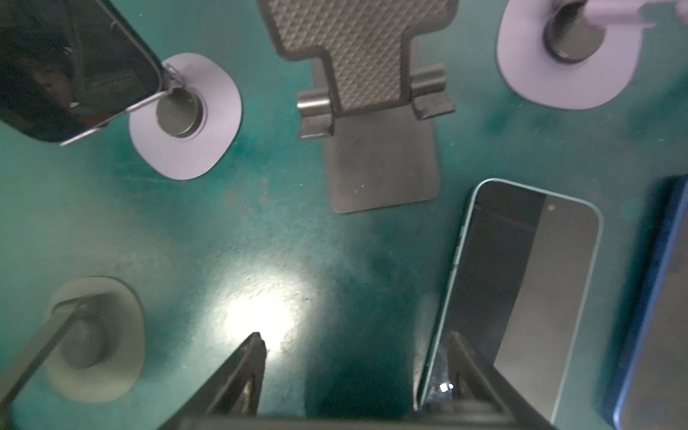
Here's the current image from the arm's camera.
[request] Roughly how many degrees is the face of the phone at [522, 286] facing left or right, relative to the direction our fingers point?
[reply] 5 degrees left
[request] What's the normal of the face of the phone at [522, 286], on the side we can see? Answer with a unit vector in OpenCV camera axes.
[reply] x=-0.11, y=-0.03, z=-0.99
